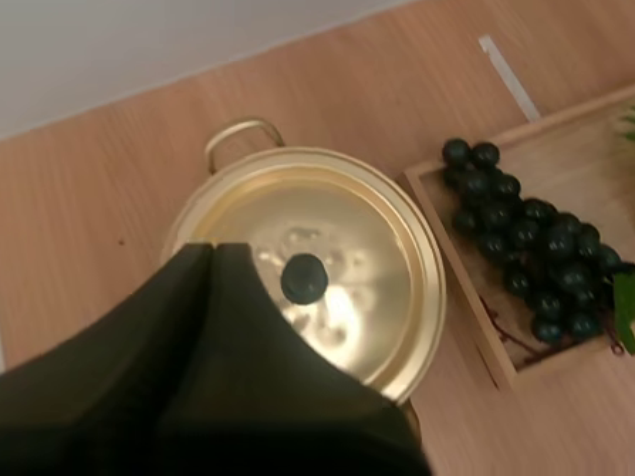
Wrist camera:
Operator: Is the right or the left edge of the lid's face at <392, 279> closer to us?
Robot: the left edge
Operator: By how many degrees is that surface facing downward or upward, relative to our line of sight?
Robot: upward by 8 deg
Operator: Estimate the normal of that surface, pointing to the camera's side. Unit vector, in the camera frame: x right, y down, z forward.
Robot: (0.12, -0.20, -0.97)
